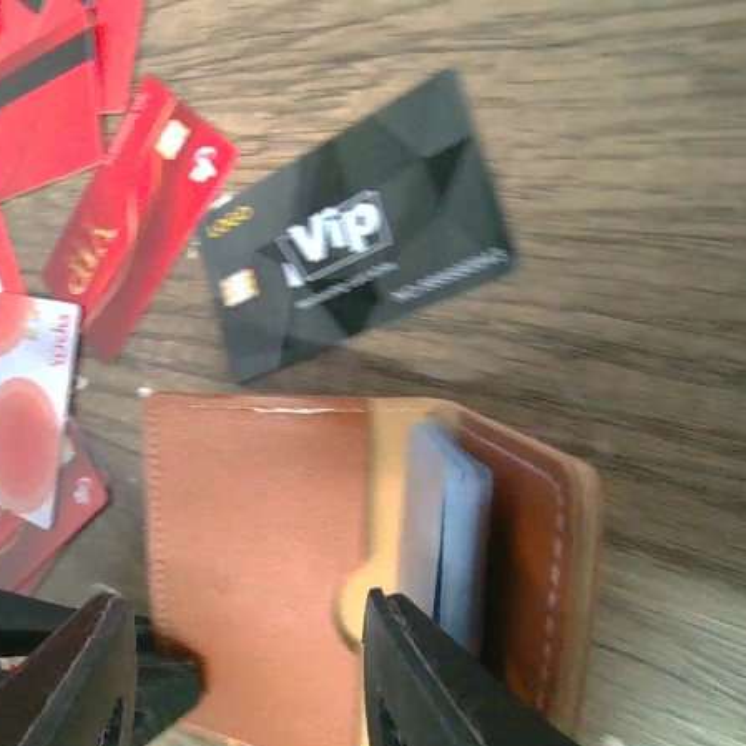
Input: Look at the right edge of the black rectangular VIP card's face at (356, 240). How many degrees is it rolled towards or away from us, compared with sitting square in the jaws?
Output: 36 degrees towards us
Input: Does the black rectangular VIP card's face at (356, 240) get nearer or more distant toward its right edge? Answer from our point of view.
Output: Nearer
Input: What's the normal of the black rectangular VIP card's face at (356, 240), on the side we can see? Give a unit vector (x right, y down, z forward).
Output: x=-0.43, y=-0.04, z=-0.90
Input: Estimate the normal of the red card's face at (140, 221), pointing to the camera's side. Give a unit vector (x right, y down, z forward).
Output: x=-0.43, y=-0.04, z=-0.90
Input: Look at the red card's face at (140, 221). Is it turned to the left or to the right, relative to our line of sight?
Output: To the left
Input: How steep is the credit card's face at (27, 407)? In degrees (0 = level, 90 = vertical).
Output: 0 degrees
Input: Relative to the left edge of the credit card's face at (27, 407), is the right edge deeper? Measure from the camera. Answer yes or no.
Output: No
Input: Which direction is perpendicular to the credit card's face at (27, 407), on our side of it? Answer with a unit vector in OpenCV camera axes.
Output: x=-0.43, y=-0.03, z=-0.90
